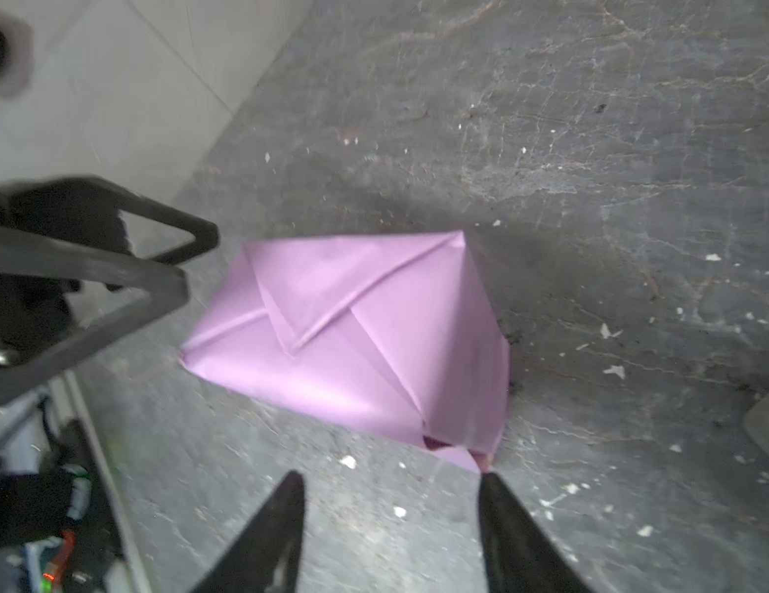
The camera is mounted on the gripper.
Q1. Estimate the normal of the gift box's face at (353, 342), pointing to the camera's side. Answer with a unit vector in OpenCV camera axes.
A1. [-0.38, -0.37, -0.84]

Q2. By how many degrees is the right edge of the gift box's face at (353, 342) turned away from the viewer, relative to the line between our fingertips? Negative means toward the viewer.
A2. -21

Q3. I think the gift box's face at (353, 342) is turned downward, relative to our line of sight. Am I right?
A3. nope

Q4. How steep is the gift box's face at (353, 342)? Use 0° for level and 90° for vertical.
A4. 3 degrees

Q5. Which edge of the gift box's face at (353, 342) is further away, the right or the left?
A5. the left edge

